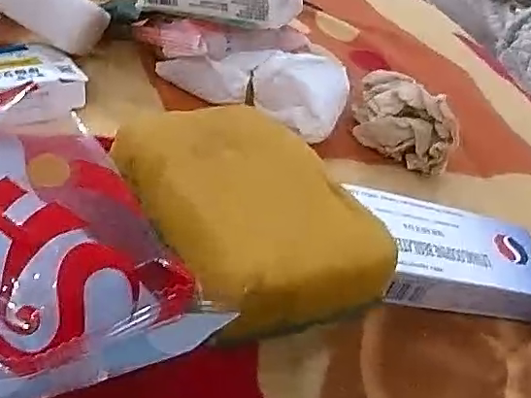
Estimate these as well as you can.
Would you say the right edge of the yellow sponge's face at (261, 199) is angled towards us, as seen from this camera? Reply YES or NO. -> NO
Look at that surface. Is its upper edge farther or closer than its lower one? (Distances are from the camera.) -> farther
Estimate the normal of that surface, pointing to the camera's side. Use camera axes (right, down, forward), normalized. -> x=0.21, y=-0.79, z=-0.57
